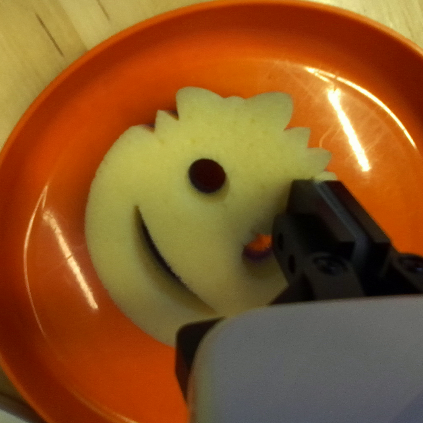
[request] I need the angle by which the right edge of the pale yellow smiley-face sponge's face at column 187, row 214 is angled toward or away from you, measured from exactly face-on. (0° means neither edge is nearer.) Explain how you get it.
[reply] Normal (right, down, forward): [-0.05, 0.11, -0.99]
Result: toward by 6°
